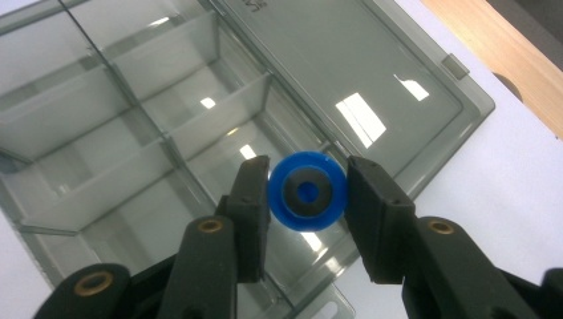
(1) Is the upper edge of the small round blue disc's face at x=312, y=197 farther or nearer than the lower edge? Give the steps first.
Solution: Normal (right, down, forward): (0.16, 0.09, -0.98)
Result: Nearer.
